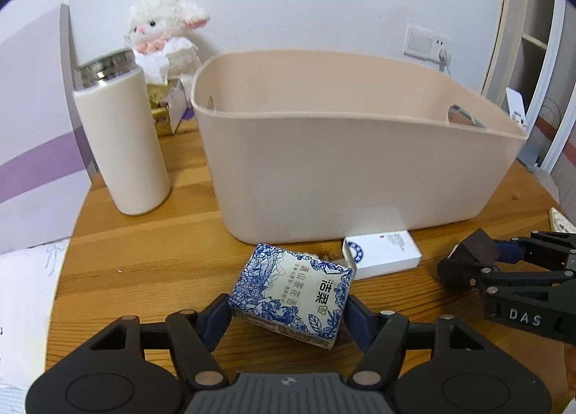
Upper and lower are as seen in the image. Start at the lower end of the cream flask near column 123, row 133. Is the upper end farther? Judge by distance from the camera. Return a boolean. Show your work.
Ends: upper column 108, row 54; lower column 147, row 212
Axis, lower to upper (right, down, forward): [0.07, -0.75, -0.66]
Result: False
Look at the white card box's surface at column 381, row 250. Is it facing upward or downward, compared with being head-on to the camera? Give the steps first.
Normal (right, down, forward): [0.03, -0.72, -0.69]
Result: Upward.
